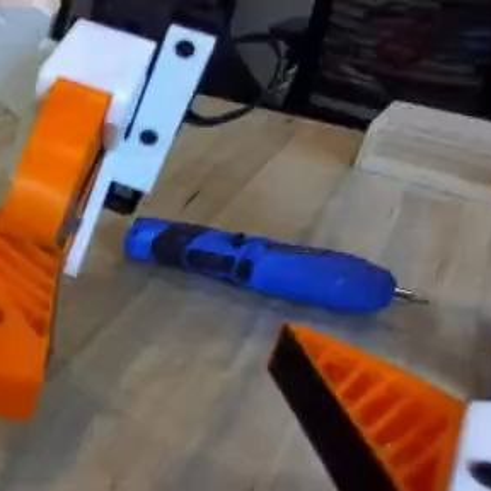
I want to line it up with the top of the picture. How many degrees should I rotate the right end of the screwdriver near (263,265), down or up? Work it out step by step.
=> Ends: right (426,303); left (126,233)
Result: Turn it 13° up.
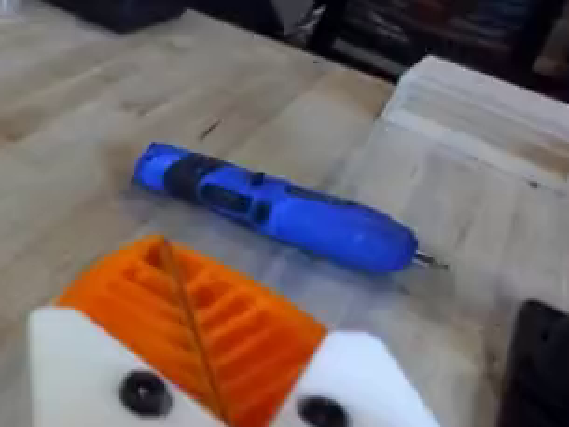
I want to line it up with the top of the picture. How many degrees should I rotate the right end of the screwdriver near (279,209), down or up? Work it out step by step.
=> Ends: right (441,272); left (140,154)
Result: Turn it 21° up.
